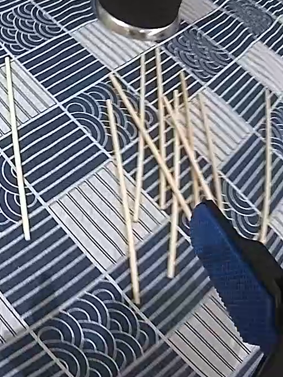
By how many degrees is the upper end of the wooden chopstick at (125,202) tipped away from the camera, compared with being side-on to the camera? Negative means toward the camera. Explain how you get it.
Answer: Ends: upper (108,99); lower (138,304)
Axis, lower to upper (right, down, forward): x=-0.17, y=-0.93, z=0.33
Result: 19
